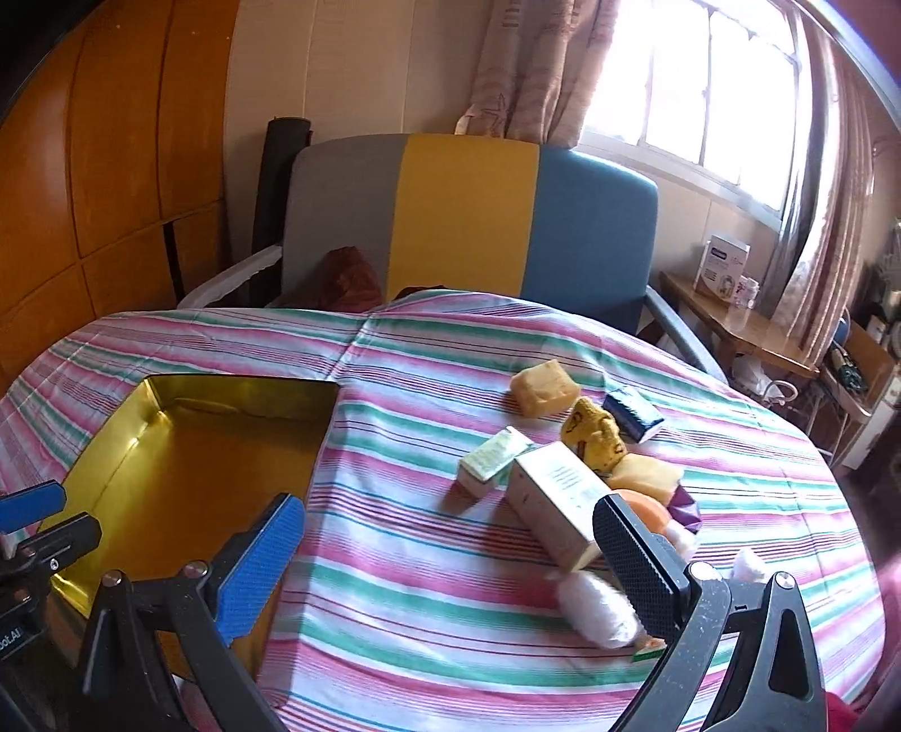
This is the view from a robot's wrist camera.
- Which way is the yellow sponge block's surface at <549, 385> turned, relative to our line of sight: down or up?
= Up
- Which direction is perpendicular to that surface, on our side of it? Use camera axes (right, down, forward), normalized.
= [0.03, -0.65, -0.76]
